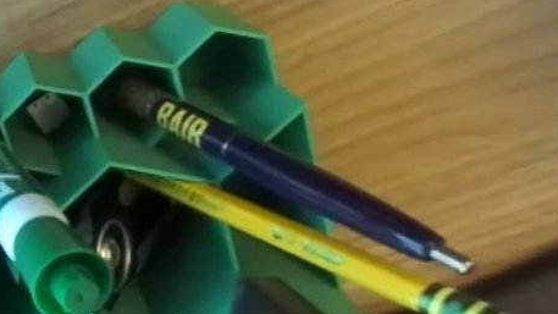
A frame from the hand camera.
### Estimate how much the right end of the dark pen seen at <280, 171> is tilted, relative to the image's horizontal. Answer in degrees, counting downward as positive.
27

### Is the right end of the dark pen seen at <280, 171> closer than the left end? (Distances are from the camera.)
yes

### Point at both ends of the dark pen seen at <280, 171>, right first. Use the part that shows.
<471, 268> and <116, 86>

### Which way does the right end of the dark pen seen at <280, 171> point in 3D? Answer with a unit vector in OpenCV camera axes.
x=0.71, y=0.40, z=-0.58

